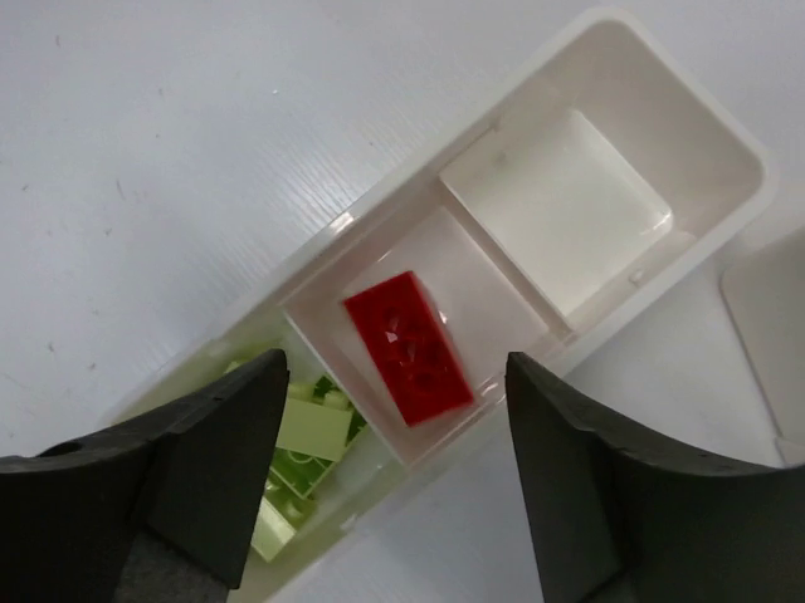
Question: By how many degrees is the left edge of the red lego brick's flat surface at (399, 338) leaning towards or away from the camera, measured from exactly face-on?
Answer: Away from the camera by 12°

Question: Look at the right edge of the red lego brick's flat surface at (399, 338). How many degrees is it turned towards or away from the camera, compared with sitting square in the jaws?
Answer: Towards the camera by 10°

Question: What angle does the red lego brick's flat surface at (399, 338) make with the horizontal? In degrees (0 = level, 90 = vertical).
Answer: 7°

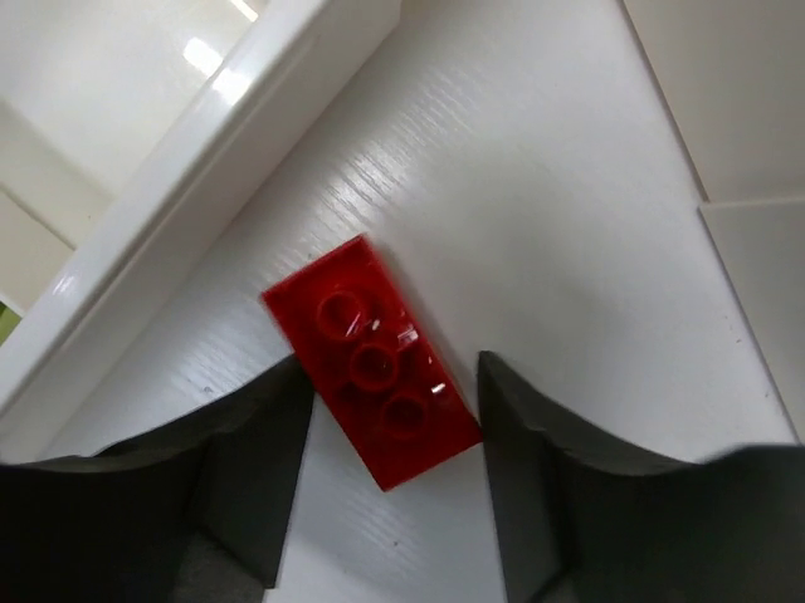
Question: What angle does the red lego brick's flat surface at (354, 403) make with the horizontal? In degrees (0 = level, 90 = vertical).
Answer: 2°

